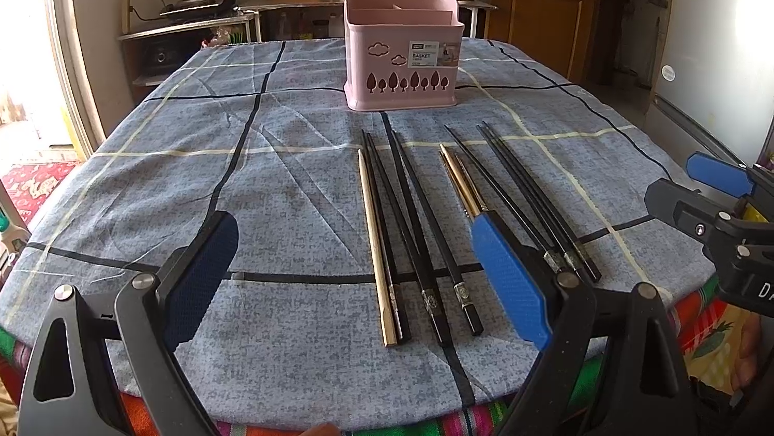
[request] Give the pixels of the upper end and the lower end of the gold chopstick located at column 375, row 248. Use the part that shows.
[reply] column 360, row 149 and column 391, row 346
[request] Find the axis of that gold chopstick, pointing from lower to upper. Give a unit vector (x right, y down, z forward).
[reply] (-0.15, -0.71, 0.69)
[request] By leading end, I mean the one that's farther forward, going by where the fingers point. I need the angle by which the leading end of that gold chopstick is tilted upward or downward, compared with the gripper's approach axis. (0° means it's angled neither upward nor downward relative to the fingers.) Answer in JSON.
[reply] {"direction": "up", "degrees": 13}
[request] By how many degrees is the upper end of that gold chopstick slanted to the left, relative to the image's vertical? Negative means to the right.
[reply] 9
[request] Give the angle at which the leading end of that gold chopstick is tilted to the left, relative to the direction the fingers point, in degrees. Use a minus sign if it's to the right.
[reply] 4
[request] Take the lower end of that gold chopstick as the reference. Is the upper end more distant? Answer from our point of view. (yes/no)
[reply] Yes.
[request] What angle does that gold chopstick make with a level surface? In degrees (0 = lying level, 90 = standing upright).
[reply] 1°.
